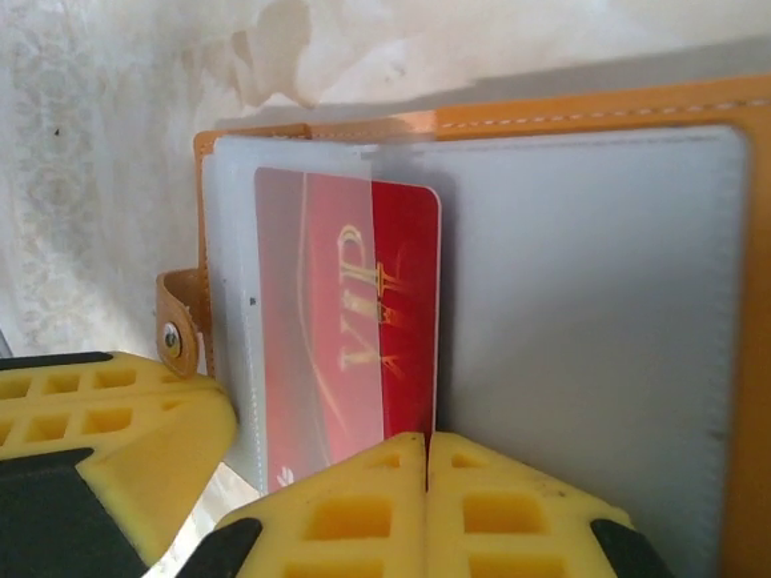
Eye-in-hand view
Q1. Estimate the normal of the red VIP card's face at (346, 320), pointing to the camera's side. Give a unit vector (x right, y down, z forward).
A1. [-0.74, 0.15, -0.66]

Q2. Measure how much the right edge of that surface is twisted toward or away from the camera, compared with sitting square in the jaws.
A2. 43° toward

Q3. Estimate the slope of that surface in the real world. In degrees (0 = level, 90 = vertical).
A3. 2°

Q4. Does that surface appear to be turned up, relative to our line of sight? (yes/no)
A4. no

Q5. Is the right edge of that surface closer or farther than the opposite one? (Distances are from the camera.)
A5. closer

